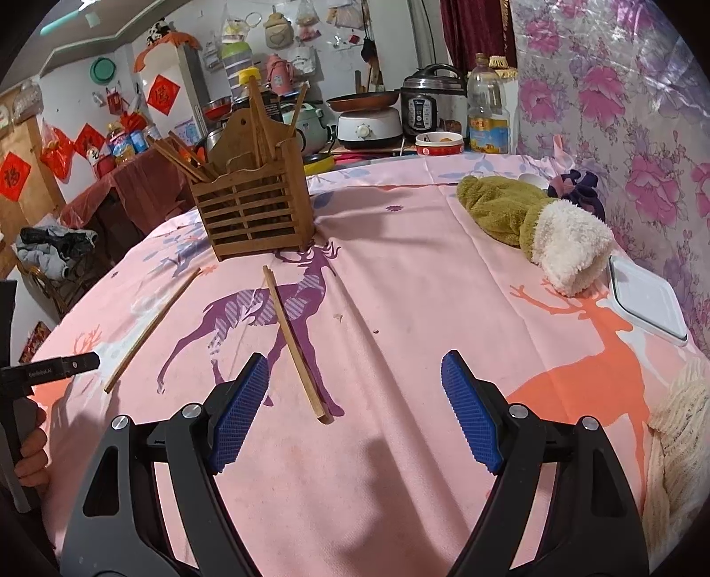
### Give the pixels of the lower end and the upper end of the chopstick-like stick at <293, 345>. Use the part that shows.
<325, 423> and <265, 265>

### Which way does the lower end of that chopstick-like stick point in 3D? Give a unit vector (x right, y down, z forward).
x=0.42, y=0.52, z=-0.75

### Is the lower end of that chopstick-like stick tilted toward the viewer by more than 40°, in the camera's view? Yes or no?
Yes.

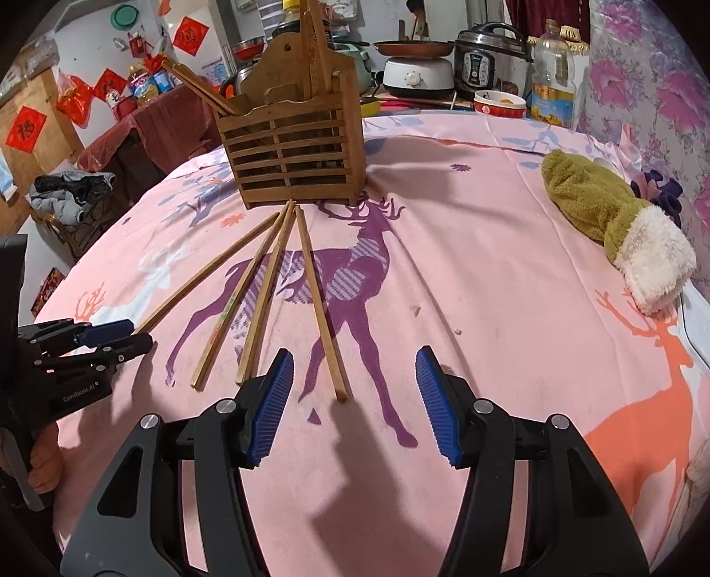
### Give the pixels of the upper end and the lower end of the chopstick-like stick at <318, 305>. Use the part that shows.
<298, 206> and <342, 402>

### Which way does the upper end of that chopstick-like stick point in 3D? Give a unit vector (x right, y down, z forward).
x=-0.25, y=-0.69, z=0.68

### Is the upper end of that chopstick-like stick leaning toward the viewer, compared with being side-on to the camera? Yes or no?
No.

